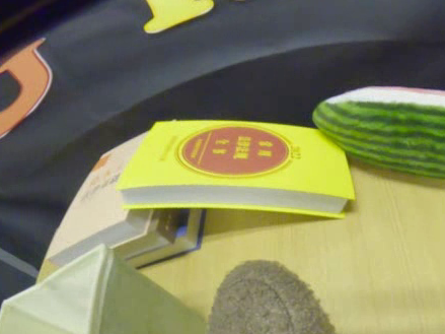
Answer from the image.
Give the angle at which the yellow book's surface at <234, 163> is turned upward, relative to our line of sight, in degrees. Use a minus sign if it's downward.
53
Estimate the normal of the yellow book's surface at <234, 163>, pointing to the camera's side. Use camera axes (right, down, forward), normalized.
[0.04, -0.79, -0.61]
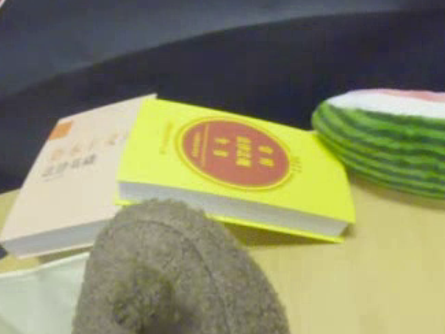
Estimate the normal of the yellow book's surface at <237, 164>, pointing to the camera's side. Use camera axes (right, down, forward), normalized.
[0.25, -0.74, -0.63]
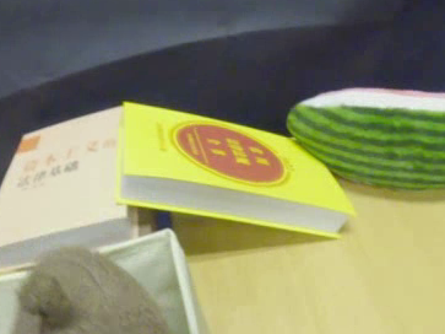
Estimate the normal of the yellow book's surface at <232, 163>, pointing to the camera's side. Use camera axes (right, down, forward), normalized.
[0.35, -0.81, -0.47]
